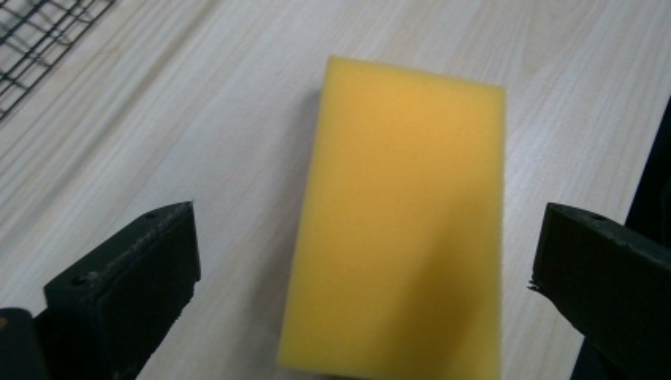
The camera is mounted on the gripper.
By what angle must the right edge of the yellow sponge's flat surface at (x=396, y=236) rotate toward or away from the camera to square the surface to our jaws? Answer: turn it toward the camera by 4°
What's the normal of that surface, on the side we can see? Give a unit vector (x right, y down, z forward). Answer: [0.07, -0.22, -0.97]
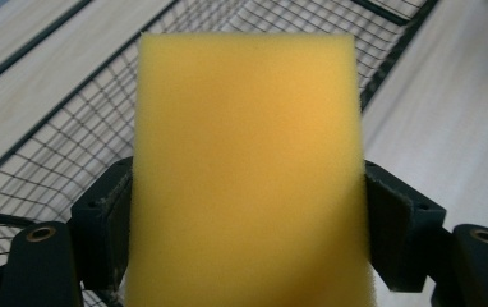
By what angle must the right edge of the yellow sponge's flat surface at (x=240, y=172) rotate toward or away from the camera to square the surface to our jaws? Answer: 0°
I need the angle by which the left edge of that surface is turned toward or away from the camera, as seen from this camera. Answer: toward by 5°
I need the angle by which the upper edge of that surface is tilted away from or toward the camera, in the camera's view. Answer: away by 3°
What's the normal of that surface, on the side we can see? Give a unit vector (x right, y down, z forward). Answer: [0.10, -0.12, -0.99]
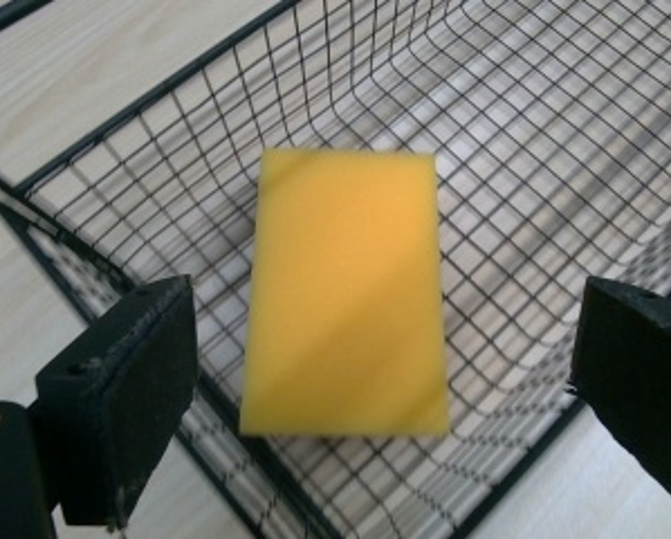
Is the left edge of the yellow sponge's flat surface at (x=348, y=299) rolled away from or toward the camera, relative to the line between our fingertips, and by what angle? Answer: 0°
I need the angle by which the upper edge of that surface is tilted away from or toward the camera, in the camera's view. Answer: away by 16°
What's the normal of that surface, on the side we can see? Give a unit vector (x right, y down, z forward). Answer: [-0.01, -0.34, -0.94]
